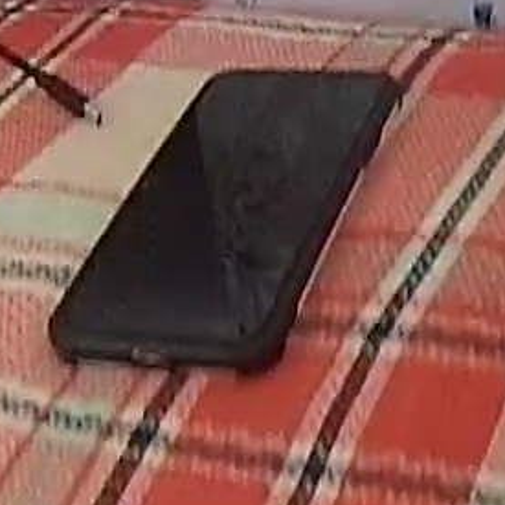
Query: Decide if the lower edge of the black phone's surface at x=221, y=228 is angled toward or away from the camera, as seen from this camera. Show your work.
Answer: Normal (right, down, forward): x=-0.18, y=-0.80, z=-0.57
Result: toward
